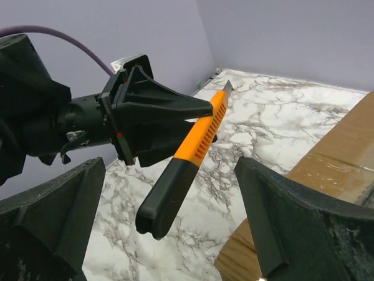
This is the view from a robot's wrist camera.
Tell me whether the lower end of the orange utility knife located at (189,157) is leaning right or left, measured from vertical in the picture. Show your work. Ends: lower (144,235); upper (232,83)
Result: left
